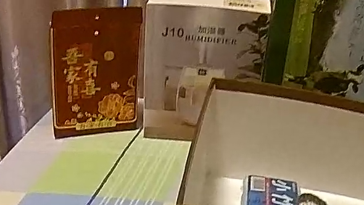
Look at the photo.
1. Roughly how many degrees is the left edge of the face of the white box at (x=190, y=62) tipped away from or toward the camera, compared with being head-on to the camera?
5 degrees away
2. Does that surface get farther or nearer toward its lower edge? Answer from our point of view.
Farther
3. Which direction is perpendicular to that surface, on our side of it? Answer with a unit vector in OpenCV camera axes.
[-0.11, 0.35, -0.93]
